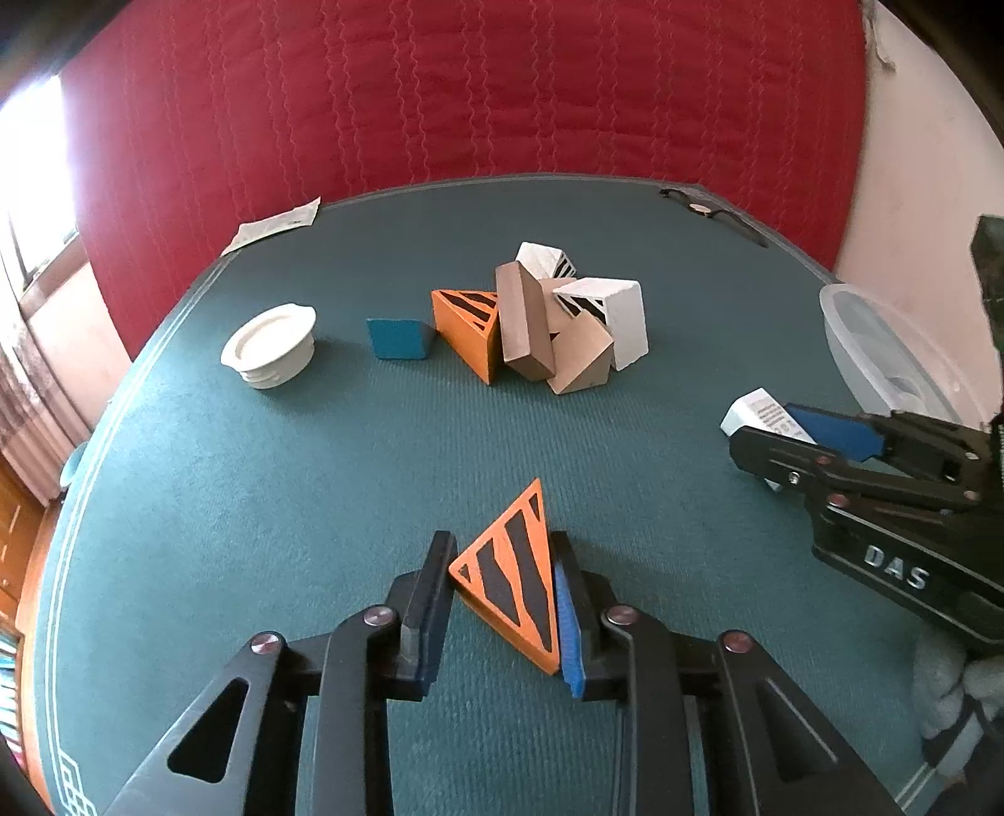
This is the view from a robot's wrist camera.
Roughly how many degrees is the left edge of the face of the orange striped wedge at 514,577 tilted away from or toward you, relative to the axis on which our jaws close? away by 3 degrees
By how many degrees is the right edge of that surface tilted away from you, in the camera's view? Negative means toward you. -1
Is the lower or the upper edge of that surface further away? upper
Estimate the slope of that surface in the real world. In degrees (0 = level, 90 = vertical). 3 degrees
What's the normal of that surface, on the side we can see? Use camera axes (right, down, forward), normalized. [-0.03, -0.73, -0.68]
